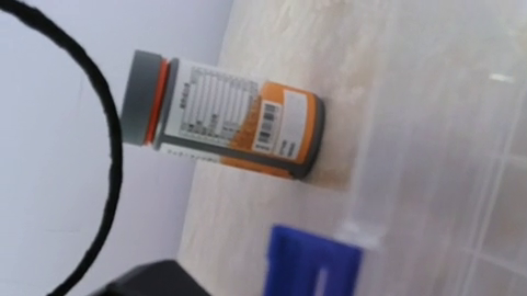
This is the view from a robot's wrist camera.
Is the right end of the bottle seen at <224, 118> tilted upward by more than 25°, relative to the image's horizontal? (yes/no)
No

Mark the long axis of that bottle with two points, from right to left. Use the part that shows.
<322, 143> and <124, 95>

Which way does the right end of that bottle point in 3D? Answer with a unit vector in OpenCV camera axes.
[0.95, 0.23, 0.21]

